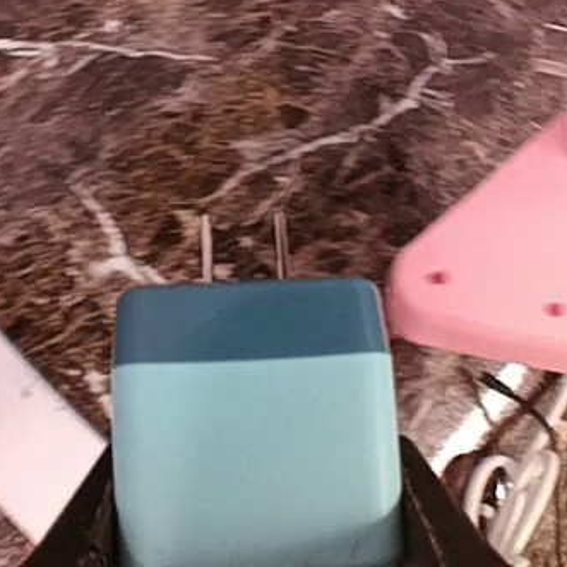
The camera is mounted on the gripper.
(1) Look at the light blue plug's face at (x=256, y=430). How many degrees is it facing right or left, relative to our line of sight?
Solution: right by 1°
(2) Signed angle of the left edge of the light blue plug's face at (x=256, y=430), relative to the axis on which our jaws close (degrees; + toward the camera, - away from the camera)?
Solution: 2
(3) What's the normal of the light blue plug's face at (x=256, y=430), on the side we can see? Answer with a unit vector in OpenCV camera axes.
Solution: x=0.06, y=-0.30, z=-0.95
